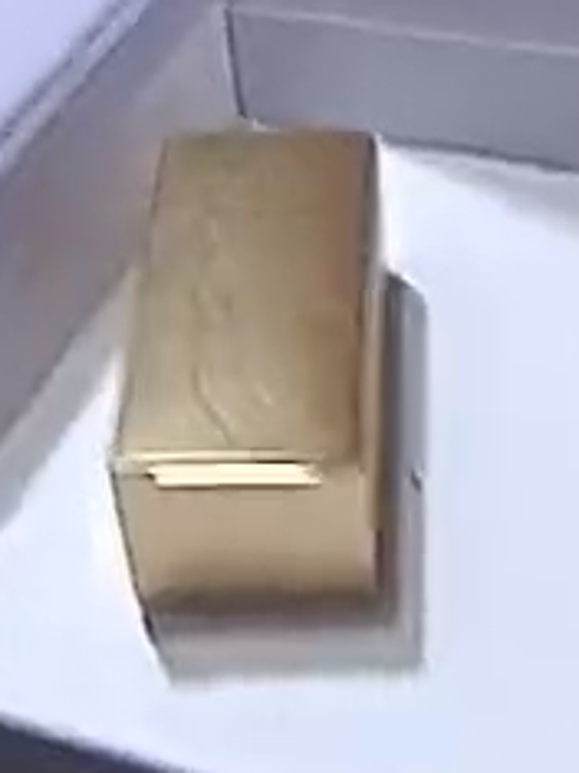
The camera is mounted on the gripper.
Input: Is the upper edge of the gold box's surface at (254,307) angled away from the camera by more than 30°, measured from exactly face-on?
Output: yes
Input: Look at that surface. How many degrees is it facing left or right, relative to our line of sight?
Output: left by 6°
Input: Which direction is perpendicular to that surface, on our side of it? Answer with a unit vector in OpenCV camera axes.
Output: x=-0.06, y=-0.73, z=-0.68
